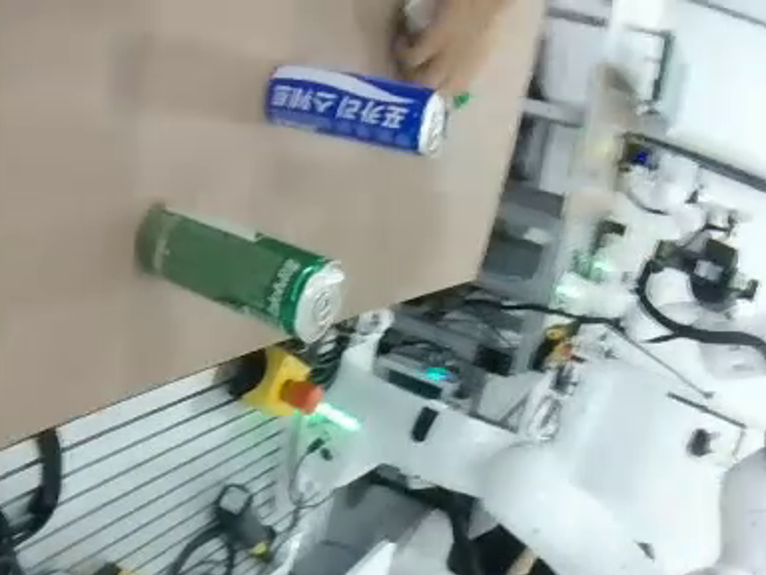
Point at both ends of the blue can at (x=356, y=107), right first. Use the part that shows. (x=445, y=127) and (x=267, y=90)
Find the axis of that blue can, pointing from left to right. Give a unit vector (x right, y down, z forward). x=0.88, y=0.30, z=-0.37
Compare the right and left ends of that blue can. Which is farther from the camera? the left end
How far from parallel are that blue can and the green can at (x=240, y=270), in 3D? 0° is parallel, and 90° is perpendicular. 1°
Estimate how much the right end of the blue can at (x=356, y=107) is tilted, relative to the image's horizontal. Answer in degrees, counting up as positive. -12
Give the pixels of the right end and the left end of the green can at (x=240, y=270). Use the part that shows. (x=342, y=307) and (x=137, y=236)
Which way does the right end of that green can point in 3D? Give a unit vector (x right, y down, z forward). x=0.88, y=0.32, z=-0.35
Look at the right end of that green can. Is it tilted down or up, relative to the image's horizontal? down
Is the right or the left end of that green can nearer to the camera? the right end
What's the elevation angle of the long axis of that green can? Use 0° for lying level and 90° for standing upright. 88°
